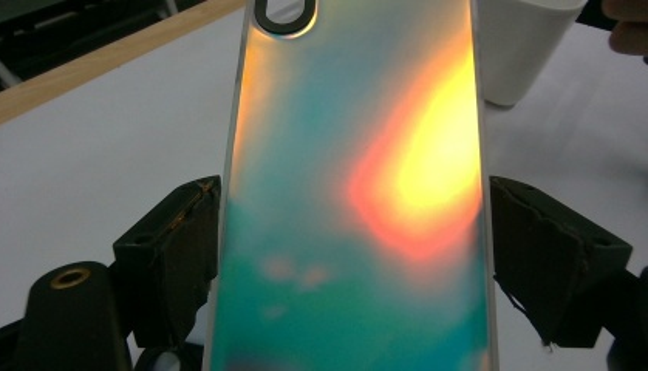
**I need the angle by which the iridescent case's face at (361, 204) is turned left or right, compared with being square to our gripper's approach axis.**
Left by 5°.

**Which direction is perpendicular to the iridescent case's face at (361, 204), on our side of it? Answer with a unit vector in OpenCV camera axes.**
(-0.07, -0.15, -0.99)

